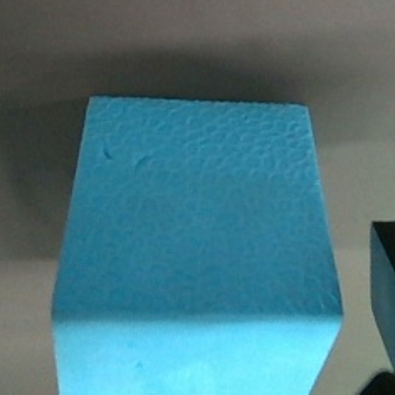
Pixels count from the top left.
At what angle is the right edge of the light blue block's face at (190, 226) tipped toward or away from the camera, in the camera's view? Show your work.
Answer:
Normal (right, down, forward): (0.06, -0.63, -0.78)
Result: Away by 3°
